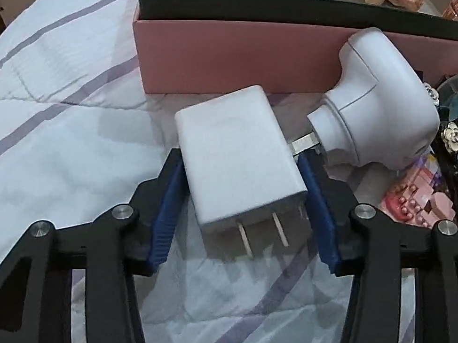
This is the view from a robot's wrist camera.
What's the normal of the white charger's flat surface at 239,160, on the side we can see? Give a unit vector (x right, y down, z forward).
(-0.12, -0.33, -0.94)

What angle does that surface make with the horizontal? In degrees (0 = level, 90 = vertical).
14 degrees

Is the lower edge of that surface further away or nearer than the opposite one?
nearer

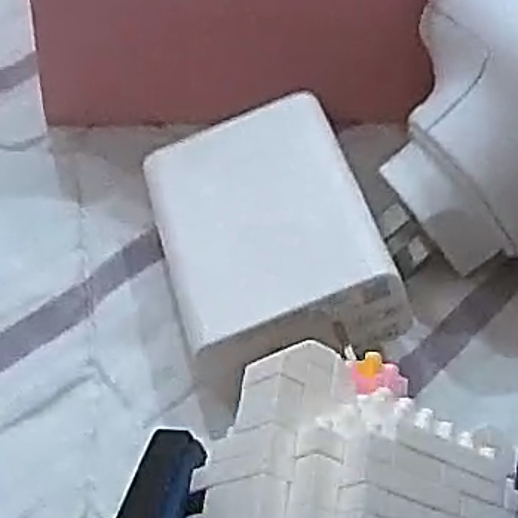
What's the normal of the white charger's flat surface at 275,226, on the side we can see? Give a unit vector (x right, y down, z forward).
(-0.26, -0.53, -0.80)

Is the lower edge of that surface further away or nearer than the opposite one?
nearer

